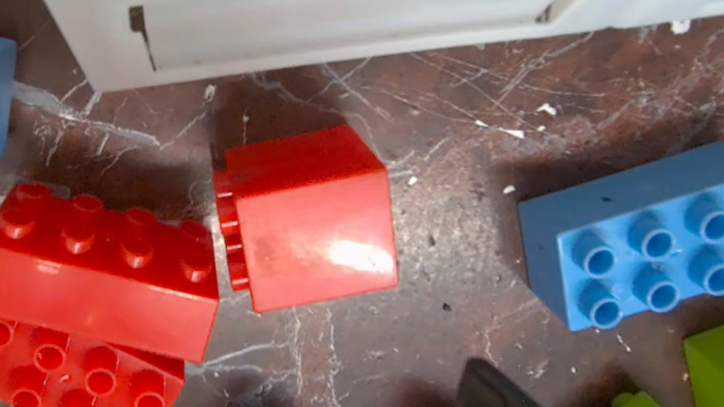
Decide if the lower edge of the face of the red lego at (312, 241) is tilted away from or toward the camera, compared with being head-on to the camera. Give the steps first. Normal (right, down, forward): [0.28, 0.43, -0.86]
Result: away
